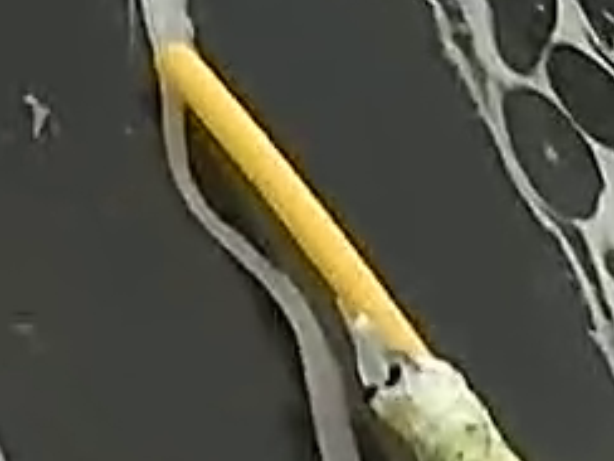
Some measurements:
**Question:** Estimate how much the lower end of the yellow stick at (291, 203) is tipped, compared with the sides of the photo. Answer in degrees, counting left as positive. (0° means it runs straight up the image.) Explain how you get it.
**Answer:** Ends: lower (414, 366); upper (160, 47)
Result: -38

